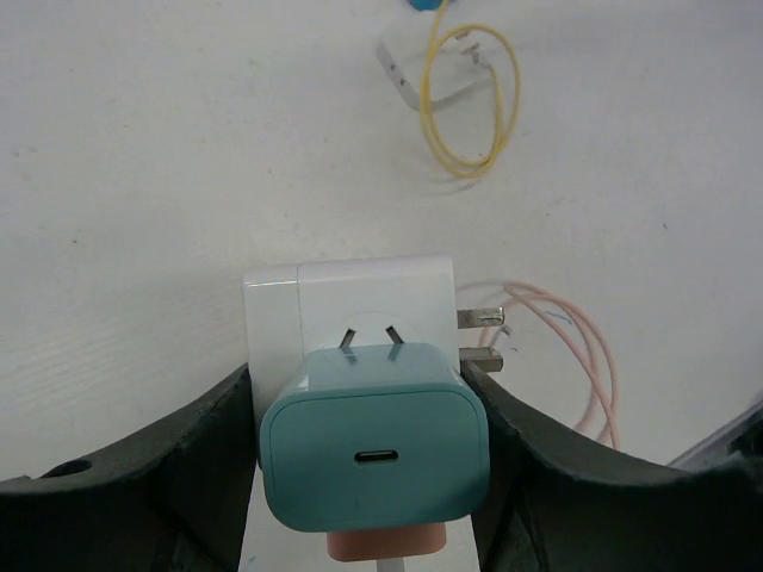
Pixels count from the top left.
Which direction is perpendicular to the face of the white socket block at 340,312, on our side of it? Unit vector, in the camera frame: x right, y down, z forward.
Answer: x=0.07, y=-0.16, z=-0.98
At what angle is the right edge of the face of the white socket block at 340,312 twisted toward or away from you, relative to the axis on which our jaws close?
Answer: away by 4°
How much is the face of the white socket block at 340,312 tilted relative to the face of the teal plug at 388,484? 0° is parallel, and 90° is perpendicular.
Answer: 14°
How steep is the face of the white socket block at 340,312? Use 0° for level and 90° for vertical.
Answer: 11°
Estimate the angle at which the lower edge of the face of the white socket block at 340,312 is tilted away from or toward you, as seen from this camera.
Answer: toward by 6°
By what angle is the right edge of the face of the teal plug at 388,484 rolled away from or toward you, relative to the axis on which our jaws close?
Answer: away by 1°
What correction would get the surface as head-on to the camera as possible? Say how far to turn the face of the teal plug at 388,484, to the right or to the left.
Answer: turn it left by 2°
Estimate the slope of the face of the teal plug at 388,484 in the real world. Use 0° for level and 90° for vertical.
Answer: 20°
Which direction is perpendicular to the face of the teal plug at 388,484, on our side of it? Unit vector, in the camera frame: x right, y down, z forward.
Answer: x=0.01, y=0.07, z=-1.00
